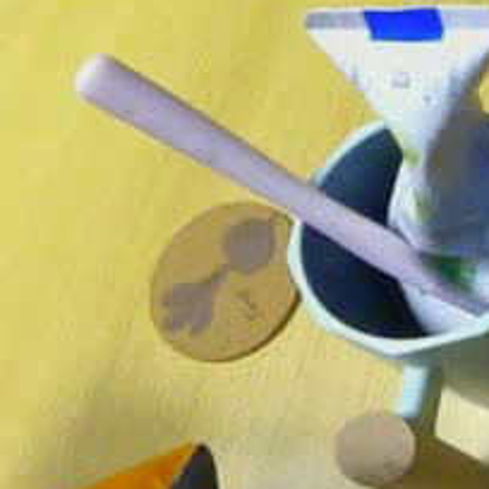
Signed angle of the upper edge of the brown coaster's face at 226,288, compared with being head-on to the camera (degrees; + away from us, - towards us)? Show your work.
Normal (right, down, forward): x=-0.54, y=-0.37, z=-0.76
Result: 22
